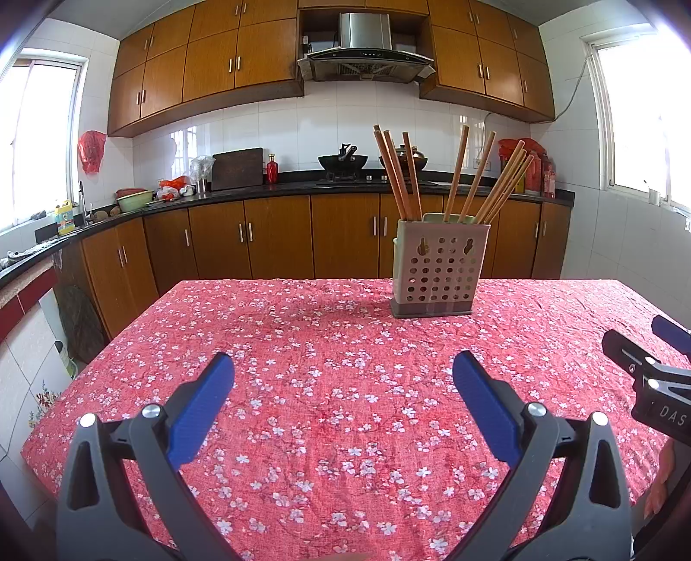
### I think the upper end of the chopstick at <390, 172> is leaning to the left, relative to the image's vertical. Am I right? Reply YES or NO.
YES

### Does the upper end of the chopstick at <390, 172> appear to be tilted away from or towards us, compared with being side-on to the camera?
Towards.

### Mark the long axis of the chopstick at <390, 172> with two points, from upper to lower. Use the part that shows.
<375, 124> and <404, 220>

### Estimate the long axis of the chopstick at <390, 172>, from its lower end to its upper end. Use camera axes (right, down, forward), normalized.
x=-0.34, y=-0.68, z=-0.65

